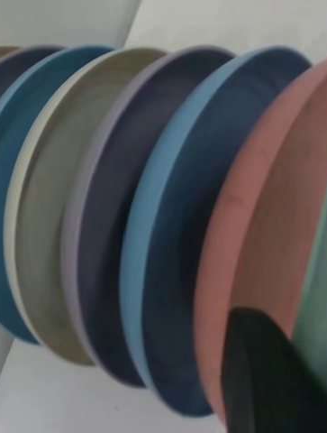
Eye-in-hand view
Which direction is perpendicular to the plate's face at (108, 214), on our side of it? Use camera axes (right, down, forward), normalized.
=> x=0.78, y=0.25, z=-0.57
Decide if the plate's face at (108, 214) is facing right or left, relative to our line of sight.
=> right
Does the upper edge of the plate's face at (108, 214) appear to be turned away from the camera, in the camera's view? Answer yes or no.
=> no
